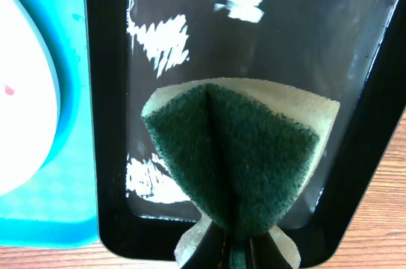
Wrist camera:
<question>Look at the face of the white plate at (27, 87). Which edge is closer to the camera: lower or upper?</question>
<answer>the upper edge</answer>
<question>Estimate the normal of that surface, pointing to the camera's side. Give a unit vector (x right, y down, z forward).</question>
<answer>[-0.04, 0.41, -0.91]</answer>
